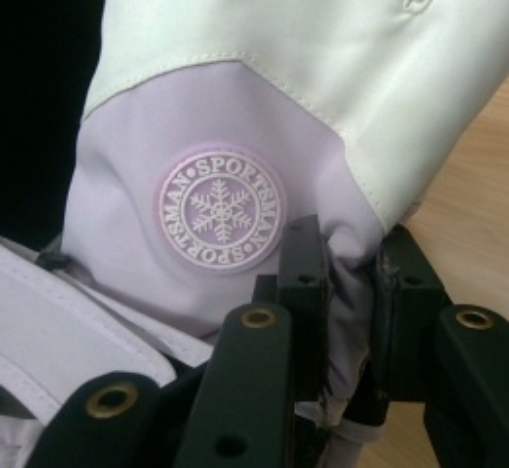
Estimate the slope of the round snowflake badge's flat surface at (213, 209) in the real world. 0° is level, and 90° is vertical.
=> 44°
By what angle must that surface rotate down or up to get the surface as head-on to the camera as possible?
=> Turn it 2° up
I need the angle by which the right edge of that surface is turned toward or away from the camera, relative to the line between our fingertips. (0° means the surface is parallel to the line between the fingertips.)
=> 2° toward the camera
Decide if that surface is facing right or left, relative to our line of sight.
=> Left
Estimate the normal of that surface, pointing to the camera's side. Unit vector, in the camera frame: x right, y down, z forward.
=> (-0.14, 0.09, -0.99)
